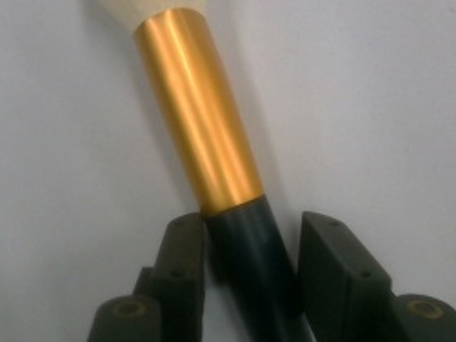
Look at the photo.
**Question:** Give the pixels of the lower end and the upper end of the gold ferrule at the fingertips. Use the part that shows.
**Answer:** <232, 207> and <167, 10>

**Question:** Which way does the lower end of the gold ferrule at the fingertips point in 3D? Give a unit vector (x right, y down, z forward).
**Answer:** x=0.31, y=0.95, z=-0.03

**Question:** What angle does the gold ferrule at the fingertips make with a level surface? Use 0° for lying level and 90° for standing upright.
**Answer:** 0 deg

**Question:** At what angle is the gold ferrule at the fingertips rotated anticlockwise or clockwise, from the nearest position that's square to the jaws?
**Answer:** 19 deg anticlockwise

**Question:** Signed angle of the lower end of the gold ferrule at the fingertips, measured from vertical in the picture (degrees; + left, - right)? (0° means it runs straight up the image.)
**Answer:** -18

